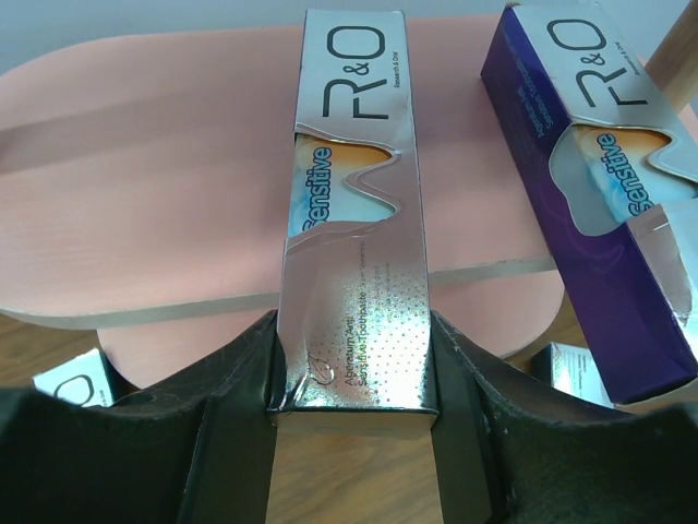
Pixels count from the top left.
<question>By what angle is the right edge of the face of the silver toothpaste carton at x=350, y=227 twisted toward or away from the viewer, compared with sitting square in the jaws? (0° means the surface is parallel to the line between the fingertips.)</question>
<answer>Away by 2 degrees.</answer>
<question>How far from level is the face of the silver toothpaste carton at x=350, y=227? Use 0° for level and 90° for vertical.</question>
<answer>1 degree.</answer>
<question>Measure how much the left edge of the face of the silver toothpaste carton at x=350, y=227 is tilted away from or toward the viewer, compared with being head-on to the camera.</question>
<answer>Toward by 1 degree.</answer>
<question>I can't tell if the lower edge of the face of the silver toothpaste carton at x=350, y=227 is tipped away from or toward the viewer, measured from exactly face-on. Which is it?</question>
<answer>Toward.</answer>
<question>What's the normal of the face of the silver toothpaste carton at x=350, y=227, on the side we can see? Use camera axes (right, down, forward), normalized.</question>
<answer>(0.02, -0.49, -0.87)</answer>
